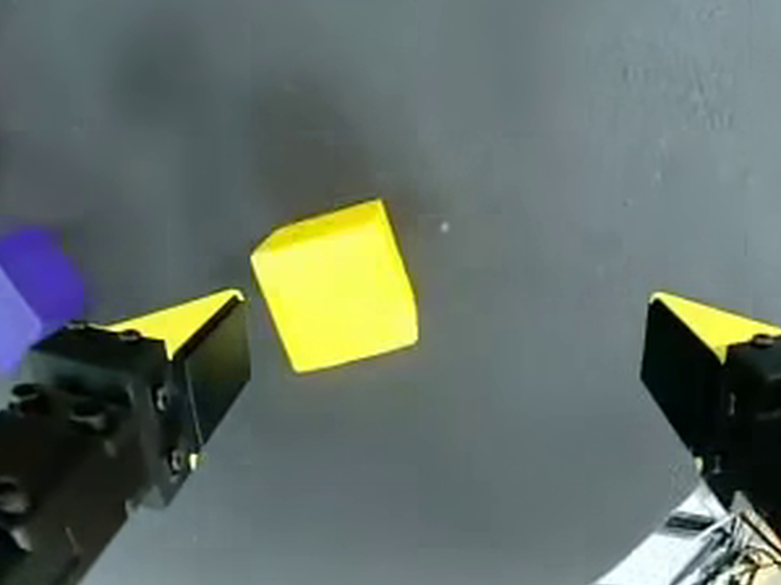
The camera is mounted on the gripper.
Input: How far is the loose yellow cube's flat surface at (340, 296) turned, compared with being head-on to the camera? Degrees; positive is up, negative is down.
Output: -19
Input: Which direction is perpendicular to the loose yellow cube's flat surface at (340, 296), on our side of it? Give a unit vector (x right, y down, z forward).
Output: [0.01, 0.31, -0.95]
